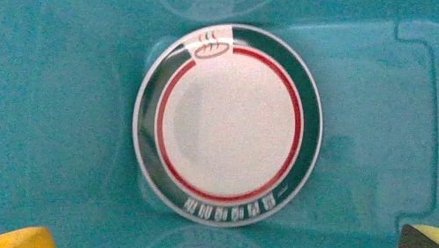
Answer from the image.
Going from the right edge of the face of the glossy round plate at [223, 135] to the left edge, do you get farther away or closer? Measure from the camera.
Farther away

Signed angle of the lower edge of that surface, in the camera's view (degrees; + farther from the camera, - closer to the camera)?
-3

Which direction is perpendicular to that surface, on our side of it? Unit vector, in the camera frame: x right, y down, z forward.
[-0.30, -0.09, -0.95]

